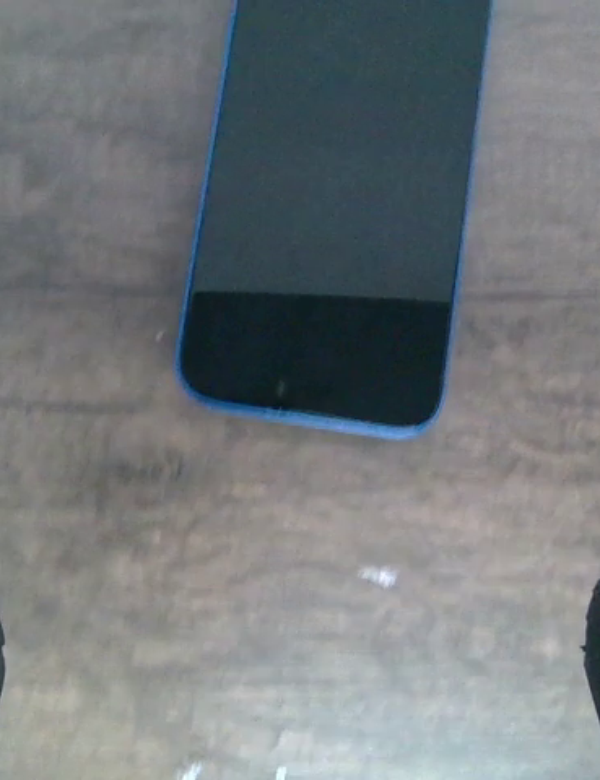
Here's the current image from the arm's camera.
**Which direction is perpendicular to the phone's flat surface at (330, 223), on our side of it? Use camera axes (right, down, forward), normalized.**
(0.07, -0.08, -0.99)

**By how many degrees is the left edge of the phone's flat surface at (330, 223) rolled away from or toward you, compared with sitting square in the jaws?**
4° toward

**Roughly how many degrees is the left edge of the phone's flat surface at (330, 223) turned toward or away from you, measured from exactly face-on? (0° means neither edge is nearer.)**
7° toward

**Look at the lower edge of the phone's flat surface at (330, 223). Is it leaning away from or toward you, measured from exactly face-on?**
toward

